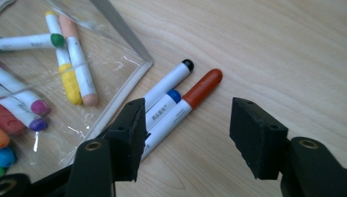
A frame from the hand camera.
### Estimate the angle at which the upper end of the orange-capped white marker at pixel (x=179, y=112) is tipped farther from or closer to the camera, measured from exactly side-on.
5 deg farther from the camera

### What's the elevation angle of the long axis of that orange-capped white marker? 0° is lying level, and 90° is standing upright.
0 deg

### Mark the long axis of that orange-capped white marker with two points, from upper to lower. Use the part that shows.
(x=220, y=70) and (x=137, y=154)

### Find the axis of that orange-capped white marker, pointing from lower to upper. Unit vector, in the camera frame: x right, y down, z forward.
(0.70, -0.70, 0.11)

